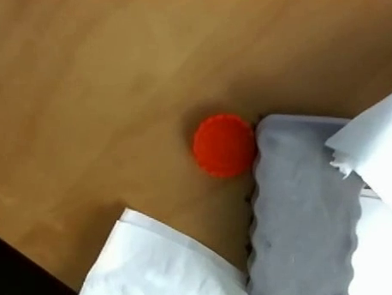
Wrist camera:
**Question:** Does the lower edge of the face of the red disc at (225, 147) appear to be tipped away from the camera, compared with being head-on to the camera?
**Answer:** yes

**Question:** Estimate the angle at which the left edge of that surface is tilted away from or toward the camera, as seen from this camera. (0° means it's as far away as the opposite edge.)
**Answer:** 3 degrees toward the camera

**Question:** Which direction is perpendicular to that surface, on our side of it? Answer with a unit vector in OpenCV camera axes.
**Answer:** x=0.01, y=0.32, z=-0.95

